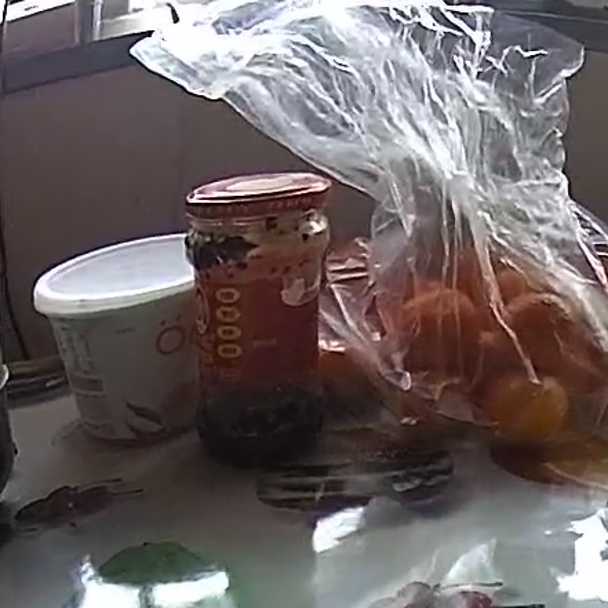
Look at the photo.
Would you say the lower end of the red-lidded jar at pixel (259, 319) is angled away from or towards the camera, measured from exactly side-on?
away
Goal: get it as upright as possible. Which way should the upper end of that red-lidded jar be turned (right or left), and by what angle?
turn it 4 degrees left
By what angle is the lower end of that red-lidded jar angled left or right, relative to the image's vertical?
2 degrees left
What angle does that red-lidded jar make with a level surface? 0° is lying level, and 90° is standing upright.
86 degrees
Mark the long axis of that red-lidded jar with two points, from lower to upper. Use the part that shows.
(258, 465) and (268, 174)
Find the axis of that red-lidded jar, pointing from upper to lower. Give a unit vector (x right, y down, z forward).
x=-0.01, y=0.95, z=0.32
